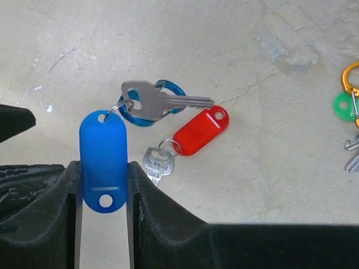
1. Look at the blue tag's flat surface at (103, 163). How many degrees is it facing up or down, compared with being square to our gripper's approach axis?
Up by 45°.
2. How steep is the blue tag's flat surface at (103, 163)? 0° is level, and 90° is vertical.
20°.
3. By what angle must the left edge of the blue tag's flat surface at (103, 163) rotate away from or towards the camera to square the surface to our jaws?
Turn it away from the camera by 4°.
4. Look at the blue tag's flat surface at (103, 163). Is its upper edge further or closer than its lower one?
Closer.
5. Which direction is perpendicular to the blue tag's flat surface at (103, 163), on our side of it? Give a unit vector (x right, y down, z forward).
x=0.28, y=0.11, z=-0.95
